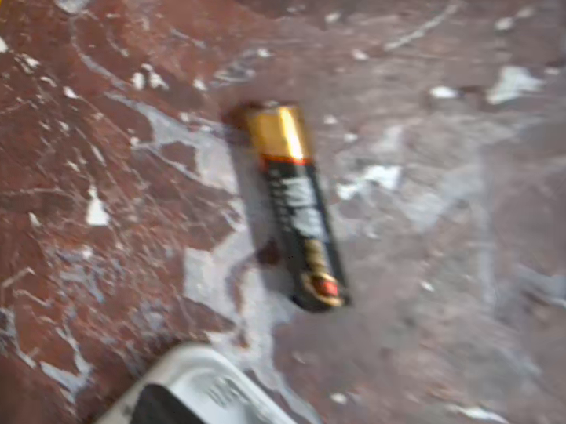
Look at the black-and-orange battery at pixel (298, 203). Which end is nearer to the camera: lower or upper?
upper
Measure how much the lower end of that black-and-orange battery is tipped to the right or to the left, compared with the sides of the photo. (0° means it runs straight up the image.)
15° right
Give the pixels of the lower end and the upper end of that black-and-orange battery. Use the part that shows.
(327, 311) and (271, 103)
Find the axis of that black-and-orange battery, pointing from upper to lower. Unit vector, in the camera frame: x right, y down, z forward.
x=0.18, y=0.96, z=0.19
